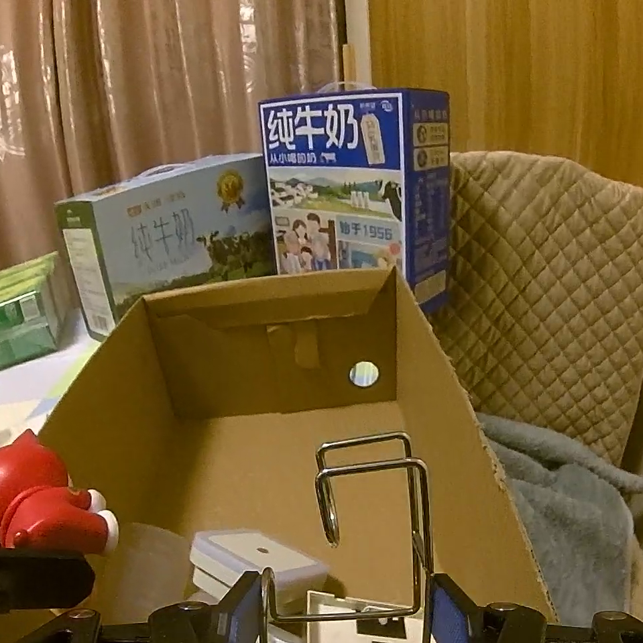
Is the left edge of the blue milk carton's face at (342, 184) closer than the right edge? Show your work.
Normal (right, down, forward): [-0.65, 0.36, -0.67]
Result: No
